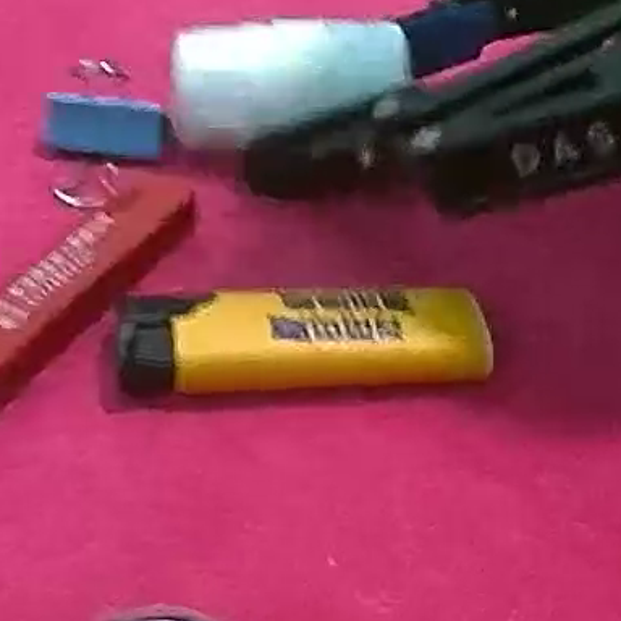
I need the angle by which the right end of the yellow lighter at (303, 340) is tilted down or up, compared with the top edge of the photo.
up by 3°
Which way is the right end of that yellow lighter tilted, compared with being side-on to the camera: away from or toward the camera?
away
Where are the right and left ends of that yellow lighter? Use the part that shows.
(491, 331) and (115, 352)
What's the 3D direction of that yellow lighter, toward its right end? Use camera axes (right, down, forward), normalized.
x=0.97, y=-0.05, z=0.24
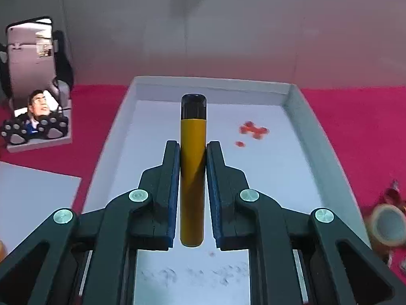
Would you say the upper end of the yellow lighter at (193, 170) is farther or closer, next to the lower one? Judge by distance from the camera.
closer
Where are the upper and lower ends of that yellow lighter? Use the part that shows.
(194, 94) and (191, 246)
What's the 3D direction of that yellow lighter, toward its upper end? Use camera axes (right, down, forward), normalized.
x=0.02, y=-0.99, z=-0.13
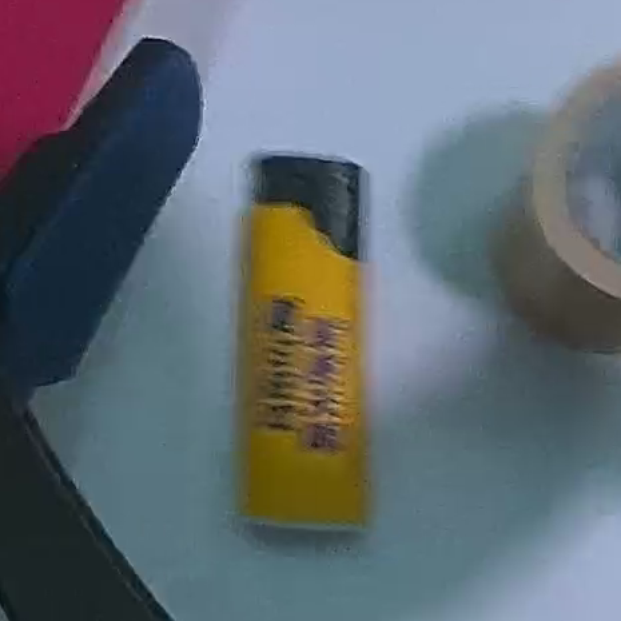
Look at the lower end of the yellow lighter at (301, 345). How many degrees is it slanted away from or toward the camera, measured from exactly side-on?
toward by 7°
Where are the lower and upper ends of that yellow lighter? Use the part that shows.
(310, 531) and (301, 156)
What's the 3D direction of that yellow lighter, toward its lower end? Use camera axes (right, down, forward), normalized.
x=-0.01, y=0.99, z=-0.16
